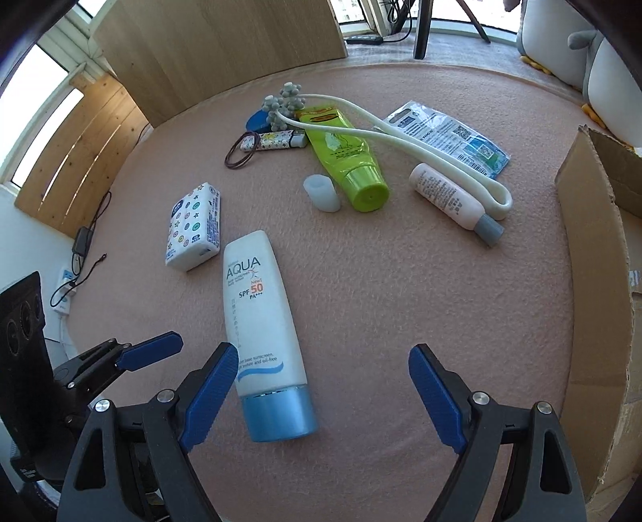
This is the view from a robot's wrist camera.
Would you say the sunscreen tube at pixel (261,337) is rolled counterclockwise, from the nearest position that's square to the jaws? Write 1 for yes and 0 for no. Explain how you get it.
Ends: upper (246,232); lower (286,440)
Axis, lower to upper (right, down, forward): [-0.26, -0.82, 0.50]
Fingers: [0.00, -0.19, 0.98]
Result: 1

